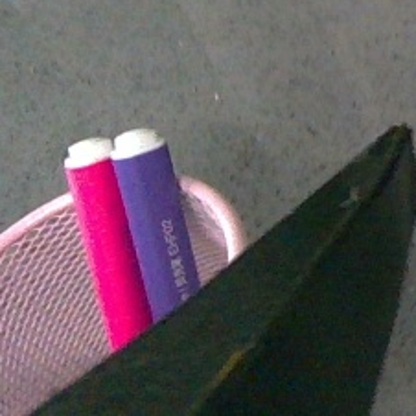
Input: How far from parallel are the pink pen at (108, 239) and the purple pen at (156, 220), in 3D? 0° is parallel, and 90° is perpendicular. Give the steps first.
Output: Ends: lower (134, 342); upper (83, 140)
Axis, upper to lower (right, down, forward): (0.26, 0.93, 0.27)
Other ends: upper (135, 130); lower (178, 313)
Other axis, lower to upper: (-0.26, -0.94, -0.23)
Result: 2 degrees
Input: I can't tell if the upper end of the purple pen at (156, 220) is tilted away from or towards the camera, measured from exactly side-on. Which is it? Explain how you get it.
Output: Ends: upper (135, 130); lower (178, 313)
Axis, lower to upper (right, down, forward): (-0.26, -0.94, -0.23)
Result: towards
